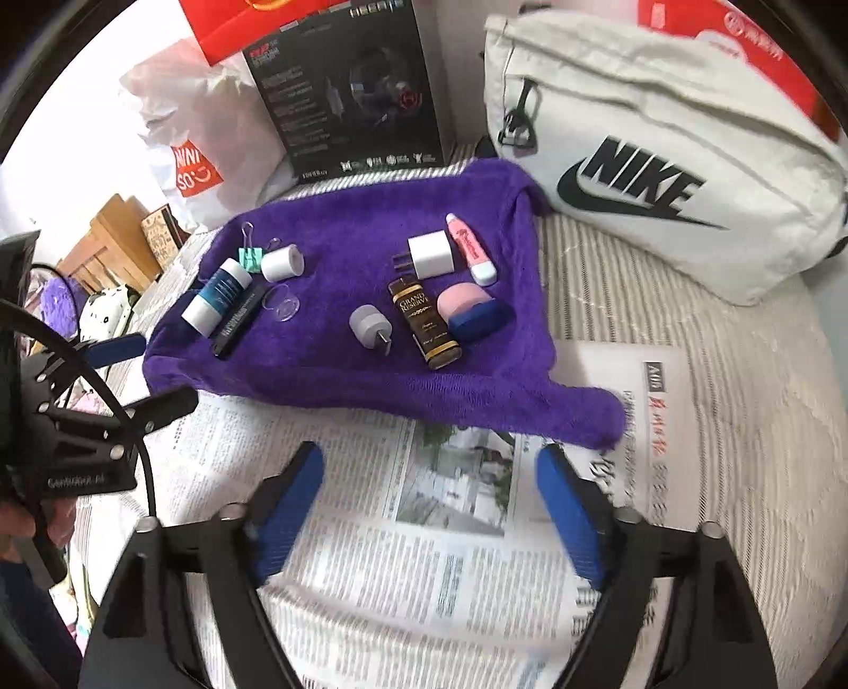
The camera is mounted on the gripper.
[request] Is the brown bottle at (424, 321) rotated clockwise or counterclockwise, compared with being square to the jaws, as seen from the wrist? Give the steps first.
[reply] Ends: upper (399, 277); lower (448, 364)
Axis, lower to upper (right, down, forward): x=-0.40, y=-0.74, z=0.55
Fingers: x=0.02, y=-0.21, z=0.98
Result: CCW.
